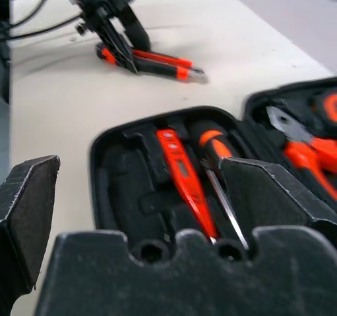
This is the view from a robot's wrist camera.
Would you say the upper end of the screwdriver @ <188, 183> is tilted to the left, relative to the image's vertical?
yes
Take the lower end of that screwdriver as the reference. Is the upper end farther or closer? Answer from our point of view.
farther
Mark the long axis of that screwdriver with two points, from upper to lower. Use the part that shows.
<162, 128> and <215, 242>
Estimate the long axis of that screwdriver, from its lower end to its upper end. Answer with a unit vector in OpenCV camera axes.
[-0.34, -0.79, 0.51]
